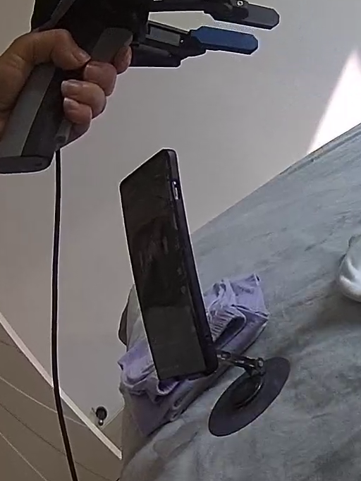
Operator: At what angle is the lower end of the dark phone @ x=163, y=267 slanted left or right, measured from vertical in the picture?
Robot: 12 deg right
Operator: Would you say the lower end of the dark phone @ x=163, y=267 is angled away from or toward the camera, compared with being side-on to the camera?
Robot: toward the camera
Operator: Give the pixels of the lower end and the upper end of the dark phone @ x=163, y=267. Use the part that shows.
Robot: x=191, y=379 and x=145, y=153
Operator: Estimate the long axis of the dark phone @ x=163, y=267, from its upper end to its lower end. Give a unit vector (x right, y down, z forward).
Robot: (0.22, 0.96, -0.19)
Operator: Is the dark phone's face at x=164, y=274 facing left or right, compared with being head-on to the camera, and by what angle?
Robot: 54 deg left
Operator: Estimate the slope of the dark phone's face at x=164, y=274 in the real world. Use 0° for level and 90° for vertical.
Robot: 60 deg
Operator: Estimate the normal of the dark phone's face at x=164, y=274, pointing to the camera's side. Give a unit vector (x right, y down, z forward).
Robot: (-0.79, 0.06, -0.61)
